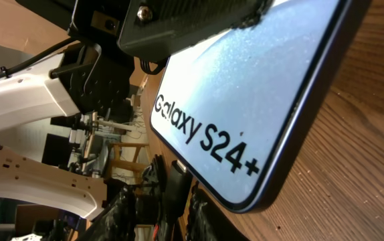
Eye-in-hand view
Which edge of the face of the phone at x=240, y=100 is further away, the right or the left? the left edge
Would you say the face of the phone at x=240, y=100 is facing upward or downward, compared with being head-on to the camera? upward
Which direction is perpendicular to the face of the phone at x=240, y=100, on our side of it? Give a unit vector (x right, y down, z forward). [-0.79, -0.20, -0.57]
